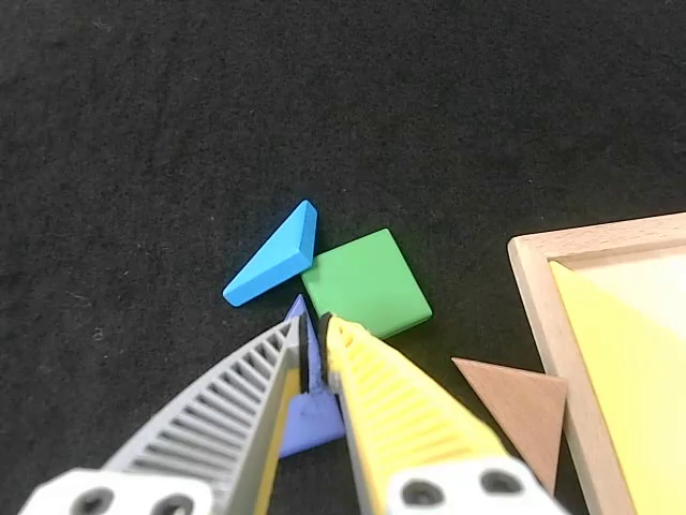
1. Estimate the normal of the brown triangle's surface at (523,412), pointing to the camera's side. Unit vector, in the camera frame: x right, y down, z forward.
x=-0.05, y=-0.35, z=-0.94
